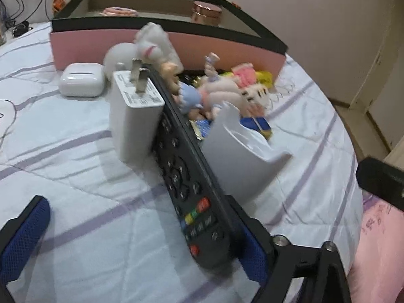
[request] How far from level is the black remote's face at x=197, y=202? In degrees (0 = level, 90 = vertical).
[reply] 78 deg
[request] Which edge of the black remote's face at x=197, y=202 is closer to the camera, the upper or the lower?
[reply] upper
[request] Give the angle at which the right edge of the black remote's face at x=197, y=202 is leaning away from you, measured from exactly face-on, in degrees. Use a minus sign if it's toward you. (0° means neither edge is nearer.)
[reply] -52
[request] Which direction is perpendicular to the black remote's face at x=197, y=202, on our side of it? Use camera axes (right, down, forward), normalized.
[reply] x=-0.75, y=0.08, z=-0.65
